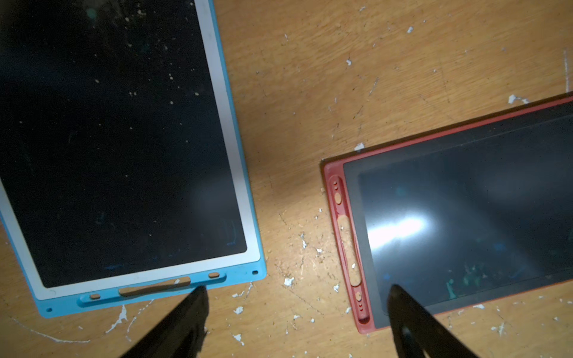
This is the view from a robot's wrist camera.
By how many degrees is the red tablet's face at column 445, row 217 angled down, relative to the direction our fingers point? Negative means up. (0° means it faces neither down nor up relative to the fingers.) -17
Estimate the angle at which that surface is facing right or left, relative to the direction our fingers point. 1 degree right
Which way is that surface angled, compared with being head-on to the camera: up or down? down
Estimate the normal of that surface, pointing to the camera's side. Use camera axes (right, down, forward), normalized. x=0.00, y=0.17, z=-0.99
